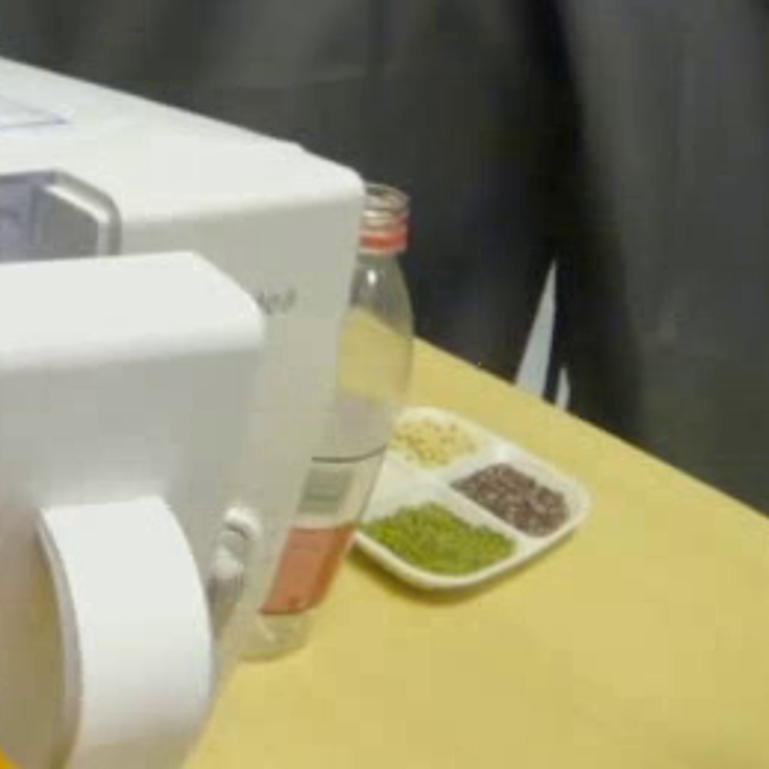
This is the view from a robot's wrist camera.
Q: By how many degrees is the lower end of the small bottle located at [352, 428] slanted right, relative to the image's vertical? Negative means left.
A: -14
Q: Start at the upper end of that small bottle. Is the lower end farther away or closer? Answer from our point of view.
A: Farther away
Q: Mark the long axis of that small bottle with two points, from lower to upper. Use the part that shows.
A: [274, 663] and [397, 187]
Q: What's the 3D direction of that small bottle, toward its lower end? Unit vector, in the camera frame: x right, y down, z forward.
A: (-0.18, 0.89, 0.42)
